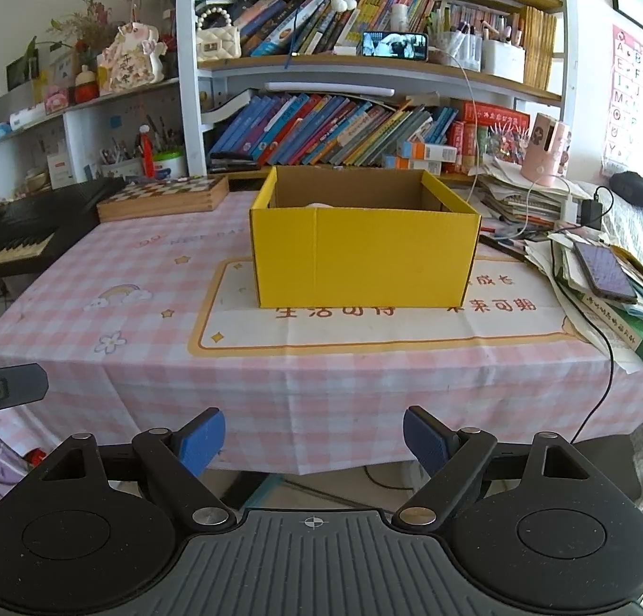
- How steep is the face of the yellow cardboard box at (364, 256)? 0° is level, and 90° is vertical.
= 89 degrees.
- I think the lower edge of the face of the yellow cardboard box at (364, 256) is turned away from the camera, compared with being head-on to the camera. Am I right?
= Yes.
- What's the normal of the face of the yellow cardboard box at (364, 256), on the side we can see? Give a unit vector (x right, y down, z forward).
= (0.03, 0.59, -0.81)
